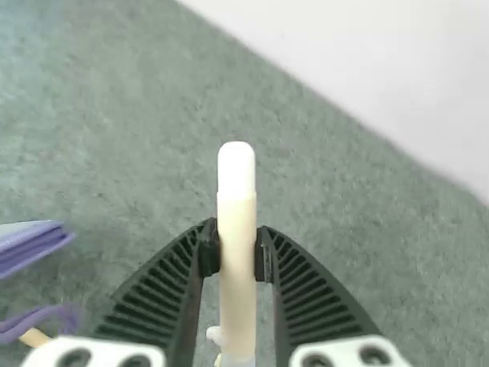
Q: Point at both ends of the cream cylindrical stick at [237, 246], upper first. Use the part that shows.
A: [237, 141] and [238, 365]
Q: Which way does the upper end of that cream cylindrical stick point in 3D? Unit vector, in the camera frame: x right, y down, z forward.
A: [0.00, -0.96, -0.29]
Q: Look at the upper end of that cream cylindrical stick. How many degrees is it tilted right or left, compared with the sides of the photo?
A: 0 deg
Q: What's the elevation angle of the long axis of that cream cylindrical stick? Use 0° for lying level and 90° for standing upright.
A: 36 deg
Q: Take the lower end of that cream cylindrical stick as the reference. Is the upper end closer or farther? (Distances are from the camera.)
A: closer
